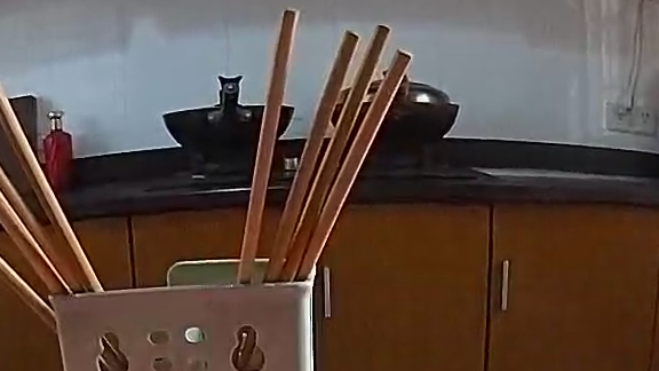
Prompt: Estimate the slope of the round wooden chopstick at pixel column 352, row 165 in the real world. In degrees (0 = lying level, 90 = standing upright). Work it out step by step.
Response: Ends: lower column 300, row 281; upper column 406, row 52
Axis, upper to lower (right, down, forward): [-0.37, 0.87, 0.32]
Up: [-0.01, -1.00, -0.04]
Result: 61 degrees

